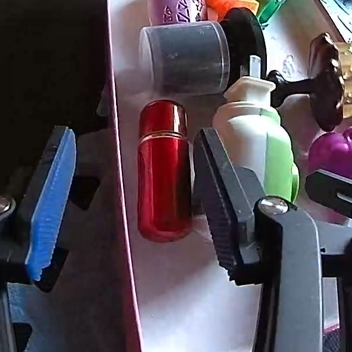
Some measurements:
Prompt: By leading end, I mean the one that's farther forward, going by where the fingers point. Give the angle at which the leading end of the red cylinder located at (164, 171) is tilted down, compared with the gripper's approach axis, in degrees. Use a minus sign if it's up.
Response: -31

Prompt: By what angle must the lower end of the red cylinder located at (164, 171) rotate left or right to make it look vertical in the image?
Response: Turn it 2 degrees left

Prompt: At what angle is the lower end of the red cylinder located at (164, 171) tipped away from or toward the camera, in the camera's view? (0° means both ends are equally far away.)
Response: 24 degrees toward

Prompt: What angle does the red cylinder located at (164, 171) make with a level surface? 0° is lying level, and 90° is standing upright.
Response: 1 degree

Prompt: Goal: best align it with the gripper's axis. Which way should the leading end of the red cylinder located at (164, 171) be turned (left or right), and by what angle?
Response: Turn it 1 degree left

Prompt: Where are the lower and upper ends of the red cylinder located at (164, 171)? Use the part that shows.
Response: (166, 242) and (161, 99)

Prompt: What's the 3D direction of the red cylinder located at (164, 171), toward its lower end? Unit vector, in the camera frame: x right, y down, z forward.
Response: (0.06, 0.92, -0.38)

